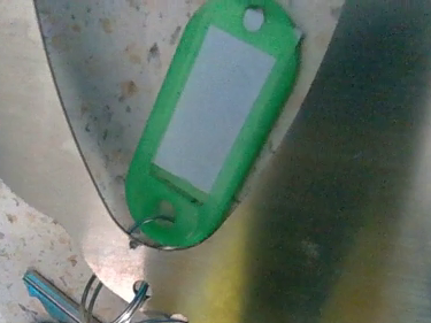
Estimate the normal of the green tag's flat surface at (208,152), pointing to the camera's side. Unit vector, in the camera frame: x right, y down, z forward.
[-0.35, 0.06, -0.93]
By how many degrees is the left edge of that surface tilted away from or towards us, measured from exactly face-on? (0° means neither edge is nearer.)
22 degrees away
